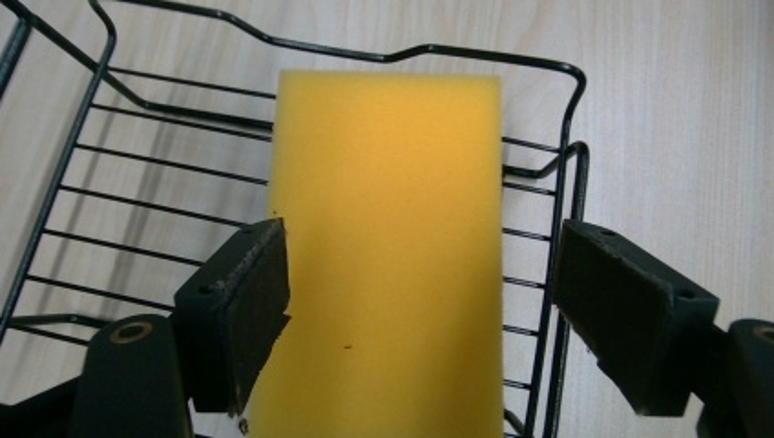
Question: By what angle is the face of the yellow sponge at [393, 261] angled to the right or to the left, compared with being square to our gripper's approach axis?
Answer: left by 1 deg

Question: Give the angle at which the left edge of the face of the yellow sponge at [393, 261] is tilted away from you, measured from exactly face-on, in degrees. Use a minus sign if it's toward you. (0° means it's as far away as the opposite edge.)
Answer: 0

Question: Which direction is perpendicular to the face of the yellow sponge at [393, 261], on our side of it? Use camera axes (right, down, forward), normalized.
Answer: (-0.01, -0.17, -0.99)

